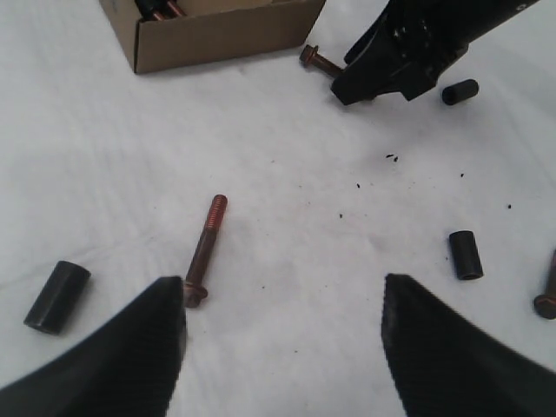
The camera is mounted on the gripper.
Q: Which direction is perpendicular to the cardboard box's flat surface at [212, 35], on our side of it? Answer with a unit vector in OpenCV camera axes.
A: [0.46, 0.86, -0.21]
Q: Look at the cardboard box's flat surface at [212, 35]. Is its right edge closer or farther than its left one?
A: Farther
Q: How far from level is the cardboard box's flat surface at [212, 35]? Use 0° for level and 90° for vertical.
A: 89 degrees
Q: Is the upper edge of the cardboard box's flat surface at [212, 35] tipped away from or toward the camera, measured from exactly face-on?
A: Toward the camera
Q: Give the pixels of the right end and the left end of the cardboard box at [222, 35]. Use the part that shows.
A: [326, 19] and [113, 51]
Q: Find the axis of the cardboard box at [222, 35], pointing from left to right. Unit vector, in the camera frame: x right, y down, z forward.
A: [0.83, -0.32, 0.46]
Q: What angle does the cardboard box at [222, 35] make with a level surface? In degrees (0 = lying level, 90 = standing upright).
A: 0 degrees
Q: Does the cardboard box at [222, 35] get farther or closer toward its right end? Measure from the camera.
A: Farther
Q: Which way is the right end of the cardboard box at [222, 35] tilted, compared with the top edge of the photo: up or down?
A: Up
